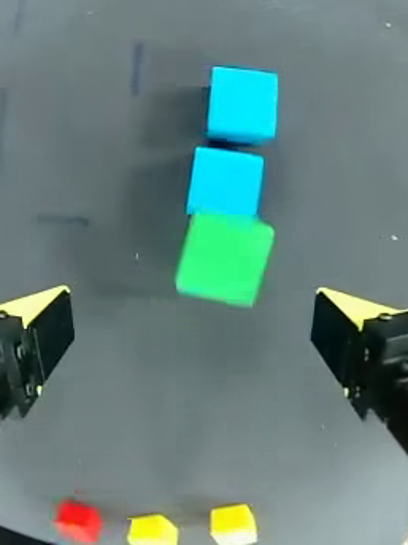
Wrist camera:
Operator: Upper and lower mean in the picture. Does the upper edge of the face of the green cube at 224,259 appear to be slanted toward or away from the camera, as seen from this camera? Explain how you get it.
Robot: Normal (right, down, forward): (0.01, 0.27, -0.96)
Result: toward
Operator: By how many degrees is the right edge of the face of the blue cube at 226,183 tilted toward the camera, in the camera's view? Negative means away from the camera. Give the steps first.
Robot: Normal (right, down, forward): (0.02, 0.27, -0.96)
Result: -5
